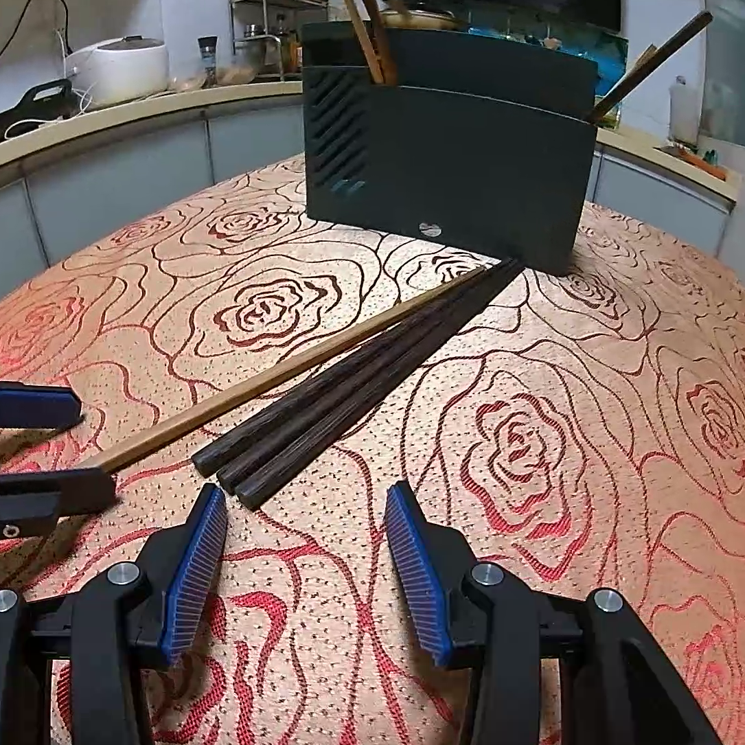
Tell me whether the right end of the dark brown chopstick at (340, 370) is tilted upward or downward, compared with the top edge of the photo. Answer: upward
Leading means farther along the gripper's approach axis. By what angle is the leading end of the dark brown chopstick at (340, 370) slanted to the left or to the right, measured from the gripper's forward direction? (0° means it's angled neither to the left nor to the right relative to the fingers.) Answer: 49 deg to the right
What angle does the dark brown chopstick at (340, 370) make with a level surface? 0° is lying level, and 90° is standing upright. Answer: 0 deg
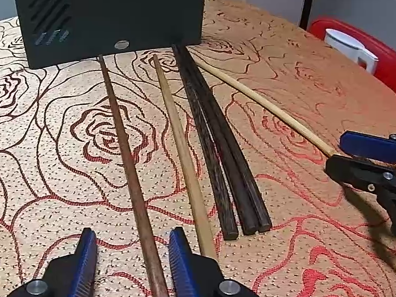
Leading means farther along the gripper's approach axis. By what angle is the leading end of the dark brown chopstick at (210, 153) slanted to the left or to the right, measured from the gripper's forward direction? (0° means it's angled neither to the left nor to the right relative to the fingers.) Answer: 1 deg to the right
